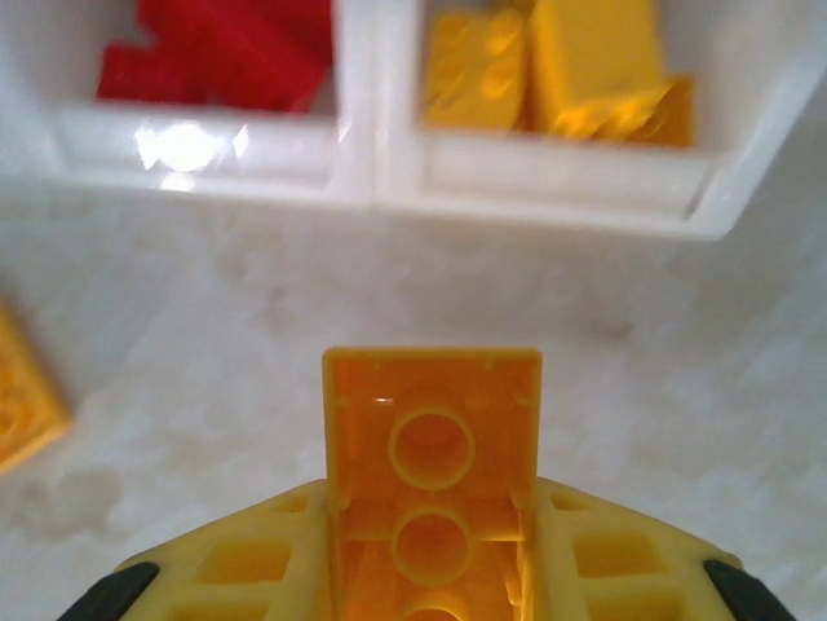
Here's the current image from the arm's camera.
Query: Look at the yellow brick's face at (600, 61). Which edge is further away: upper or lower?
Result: The upper edge.
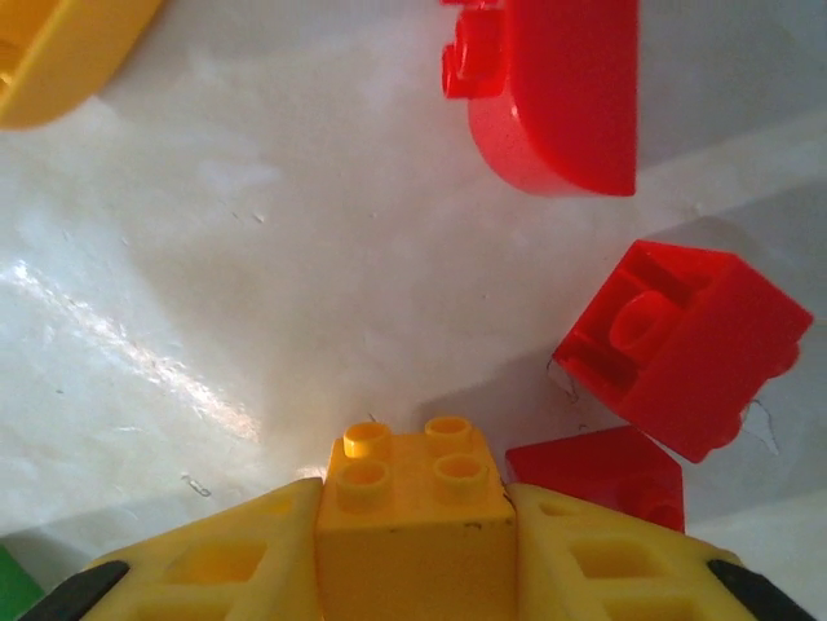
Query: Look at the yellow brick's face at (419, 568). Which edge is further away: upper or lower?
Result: The lower edge.
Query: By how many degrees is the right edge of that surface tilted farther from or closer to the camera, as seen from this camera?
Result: Farther from the camera by 5°.
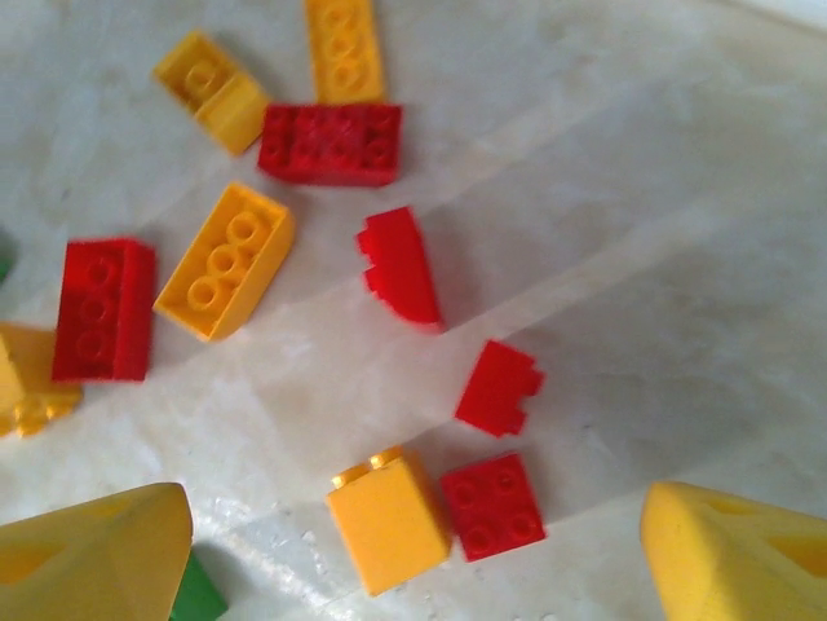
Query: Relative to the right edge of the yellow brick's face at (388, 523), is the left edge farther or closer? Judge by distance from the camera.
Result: Farther.
